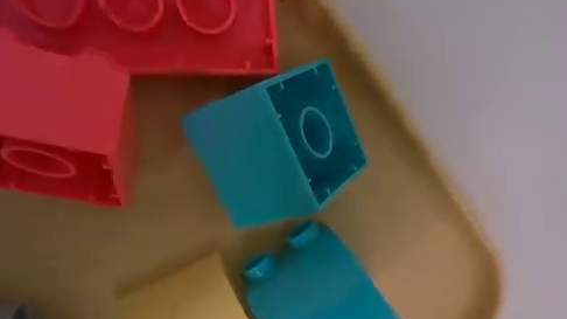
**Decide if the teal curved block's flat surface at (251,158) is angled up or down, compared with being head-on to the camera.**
down

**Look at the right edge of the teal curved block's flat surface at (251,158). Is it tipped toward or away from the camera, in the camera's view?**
toward

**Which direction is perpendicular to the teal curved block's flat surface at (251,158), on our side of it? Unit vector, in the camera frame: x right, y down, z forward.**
[-0.51, 0.36, -0.78]

